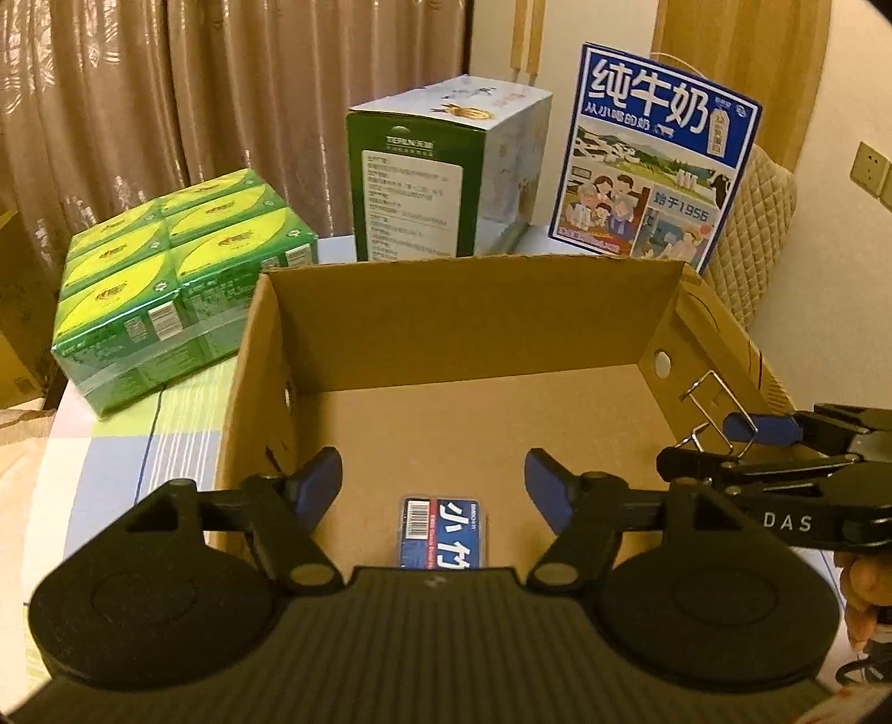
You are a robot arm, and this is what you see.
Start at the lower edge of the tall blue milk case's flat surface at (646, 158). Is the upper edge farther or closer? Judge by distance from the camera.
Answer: Closer
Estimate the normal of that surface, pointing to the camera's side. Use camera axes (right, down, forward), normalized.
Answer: x=-0.42, y=0.65, z=-0.64
